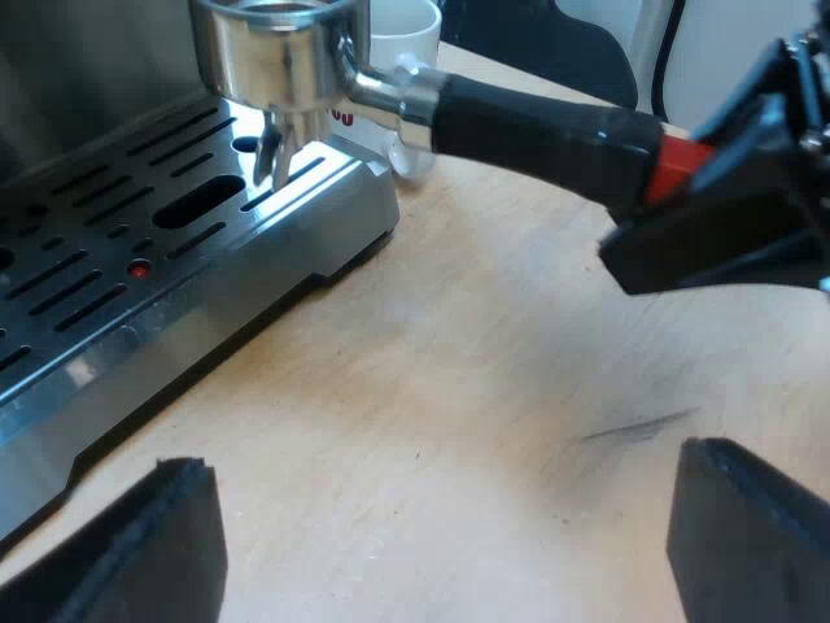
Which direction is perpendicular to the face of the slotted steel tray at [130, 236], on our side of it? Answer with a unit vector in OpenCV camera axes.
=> x=0.09, y=-0.73, z=-0.68
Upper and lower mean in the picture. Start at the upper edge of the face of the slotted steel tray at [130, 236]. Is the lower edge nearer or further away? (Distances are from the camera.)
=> Nearer
